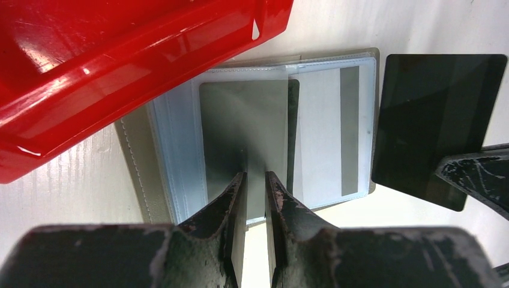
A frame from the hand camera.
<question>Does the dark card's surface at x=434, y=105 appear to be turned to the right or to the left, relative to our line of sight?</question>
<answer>to the left</answer>
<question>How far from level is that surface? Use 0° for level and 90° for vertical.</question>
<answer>73°</answer>
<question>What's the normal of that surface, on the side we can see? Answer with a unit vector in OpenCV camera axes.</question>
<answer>x=-0.76, y=0.14, z=-0.64</answer>
